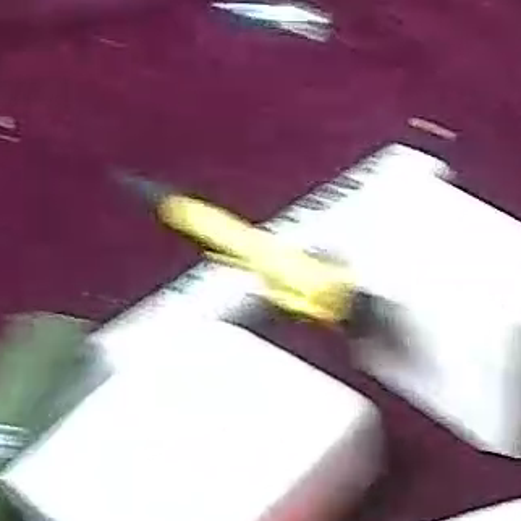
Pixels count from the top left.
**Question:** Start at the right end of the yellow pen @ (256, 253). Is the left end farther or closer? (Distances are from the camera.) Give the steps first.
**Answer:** Ends: left (152, 194); right (358, 314)
Axis, right to left (right, down, forward): (-0.52, -0.31, 0.79)
Result: farther

